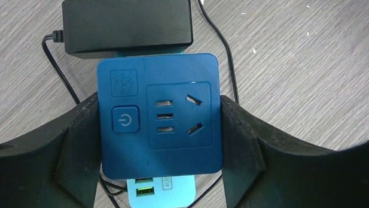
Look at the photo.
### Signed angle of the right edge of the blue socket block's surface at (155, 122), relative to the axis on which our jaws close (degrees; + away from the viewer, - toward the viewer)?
3

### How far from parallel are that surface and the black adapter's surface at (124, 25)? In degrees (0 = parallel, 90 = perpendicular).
3 deg.

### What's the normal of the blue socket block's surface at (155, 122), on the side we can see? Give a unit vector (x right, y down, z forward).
[0.12, 0.02, -0.99]

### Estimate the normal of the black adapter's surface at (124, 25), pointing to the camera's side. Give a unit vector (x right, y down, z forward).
[0.17, 0.03, -0.99]

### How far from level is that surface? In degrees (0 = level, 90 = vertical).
8 deg.

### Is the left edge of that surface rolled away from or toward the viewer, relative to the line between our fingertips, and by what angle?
5 deg toward.

